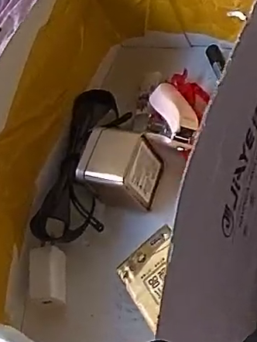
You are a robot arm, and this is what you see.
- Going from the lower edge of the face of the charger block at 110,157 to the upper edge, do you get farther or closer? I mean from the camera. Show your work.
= Normal (right, down, forward): (-0.47, -0.50, -0.73)
Result: farther
